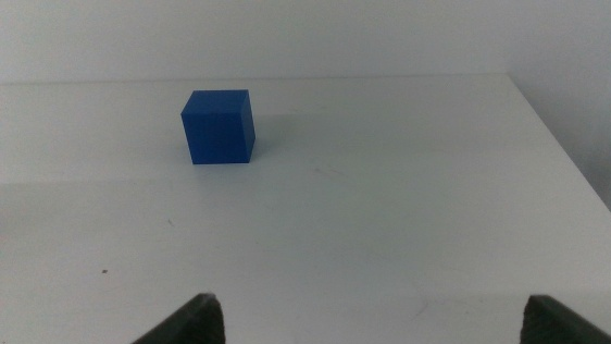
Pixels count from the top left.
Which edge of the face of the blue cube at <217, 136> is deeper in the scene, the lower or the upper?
lower
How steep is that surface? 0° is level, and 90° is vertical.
86 deg
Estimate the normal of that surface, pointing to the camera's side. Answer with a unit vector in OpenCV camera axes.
[-0.01, 0.60, -0.80]
